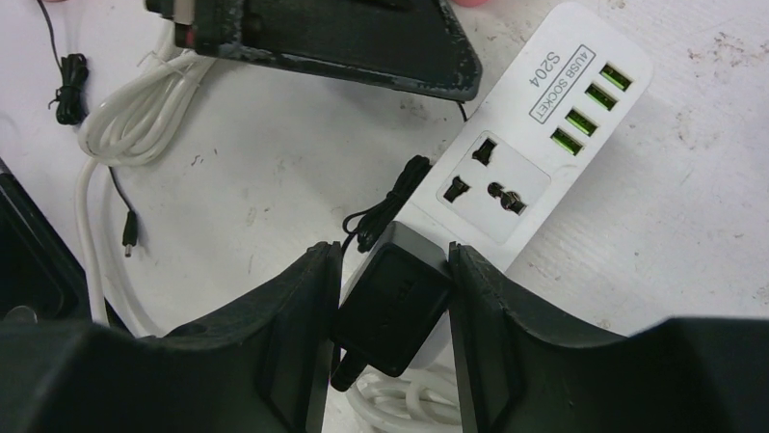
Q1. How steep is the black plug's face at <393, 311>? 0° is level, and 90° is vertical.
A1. 16°

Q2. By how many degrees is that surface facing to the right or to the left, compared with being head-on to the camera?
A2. 4° left

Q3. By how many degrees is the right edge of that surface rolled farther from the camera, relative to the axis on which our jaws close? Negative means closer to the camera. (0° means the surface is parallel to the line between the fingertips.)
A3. -3

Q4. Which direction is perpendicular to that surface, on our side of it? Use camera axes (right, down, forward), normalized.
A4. [-0.09, 0.03, -1.00]

